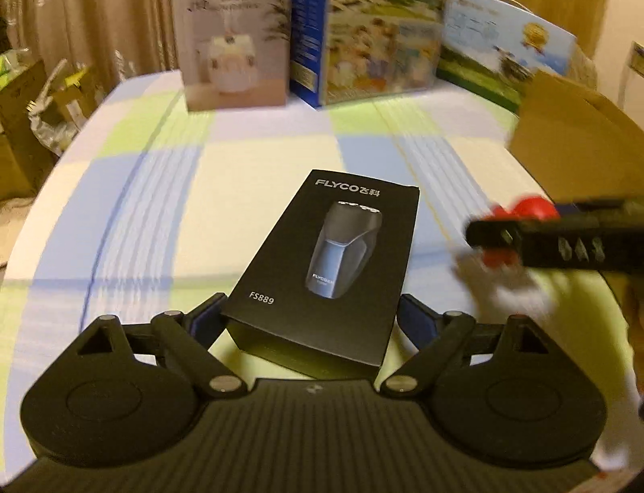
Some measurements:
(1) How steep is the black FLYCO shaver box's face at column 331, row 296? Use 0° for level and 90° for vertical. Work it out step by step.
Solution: Normal (right, down, forward): x=0.00, y=-0.62, z=-0.79
Up: x=0.08, y=-0.61, z=-0.79
Result: 5°
